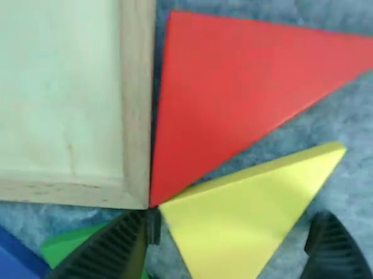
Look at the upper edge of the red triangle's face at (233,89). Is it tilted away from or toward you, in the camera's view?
Toward me
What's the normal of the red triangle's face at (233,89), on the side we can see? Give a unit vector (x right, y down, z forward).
x=-0.04, y=0.31, z=-0.95
